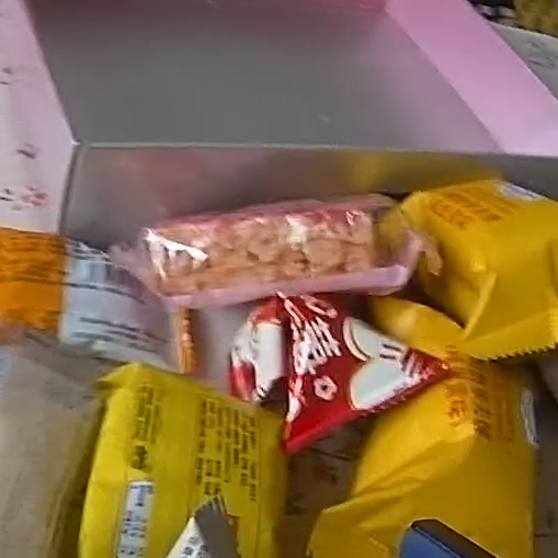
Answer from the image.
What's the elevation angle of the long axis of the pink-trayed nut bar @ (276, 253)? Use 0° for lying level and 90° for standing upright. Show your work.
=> Ends: left (130, 270); right (422, 238)
Axis, right to left (right, down, forward): x=-0.99, y=0.11, z=0.02
Up: x=0.31, y=-0.65, z=-0.69
Result: 23°
